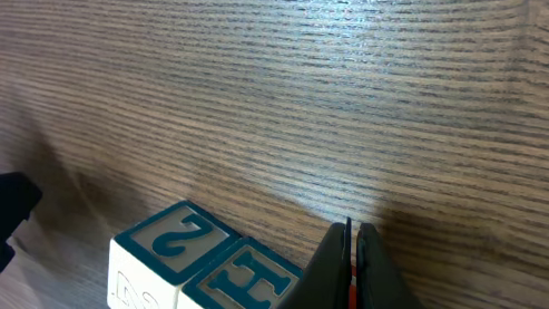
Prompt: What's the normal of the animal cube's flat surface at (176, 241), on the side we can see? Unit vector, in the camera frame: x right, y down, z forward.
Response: (0.17, -0.85, -0.50)

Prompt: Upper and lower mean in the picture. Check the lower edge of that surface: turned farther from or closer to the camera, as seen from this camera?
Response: closer

